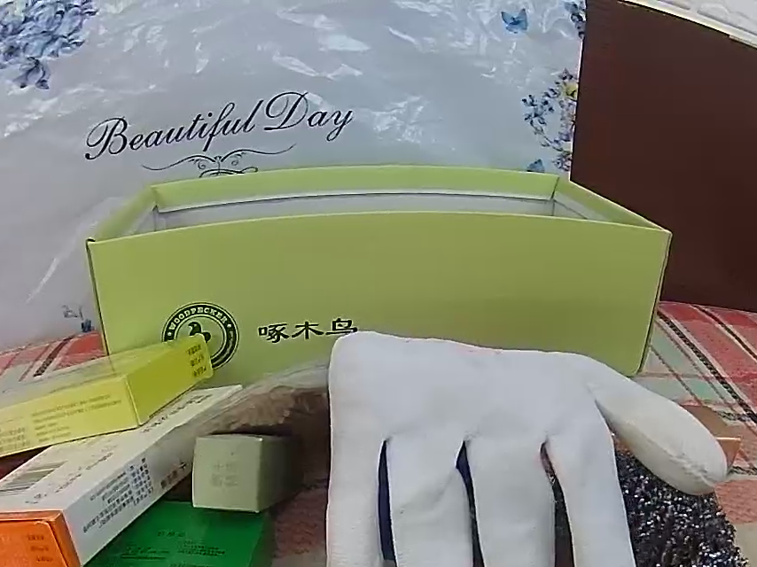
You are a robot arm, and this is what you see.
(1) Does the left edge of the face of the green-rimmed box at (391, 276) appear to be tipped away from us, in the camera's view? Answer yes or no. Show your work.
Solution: Normal (right, down, forward): [0.13, 0.34, -0.93]
Result: no
